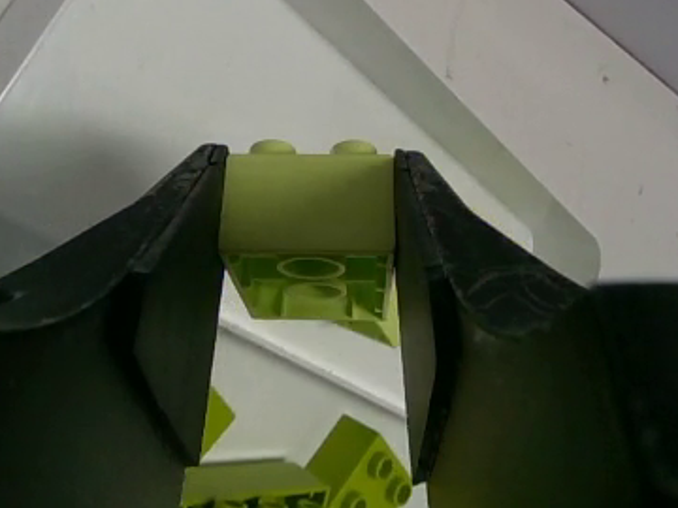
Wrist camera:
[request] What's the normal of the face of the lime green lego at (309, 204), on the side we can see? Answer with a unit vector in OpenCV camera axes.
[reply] x=0.02, y=-0.24, z=-0.97
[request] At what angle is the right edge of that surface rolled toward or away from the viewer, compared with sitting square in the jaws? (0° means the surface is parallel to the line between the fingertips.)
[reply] away from the viewer by 2°
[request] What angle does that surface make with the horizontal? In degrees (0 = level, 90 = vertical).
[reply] 49°
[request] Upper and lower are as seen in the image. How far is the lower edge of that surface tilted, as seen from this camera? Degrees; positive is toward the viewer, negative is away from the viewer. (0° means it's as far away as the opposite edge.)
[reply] 17
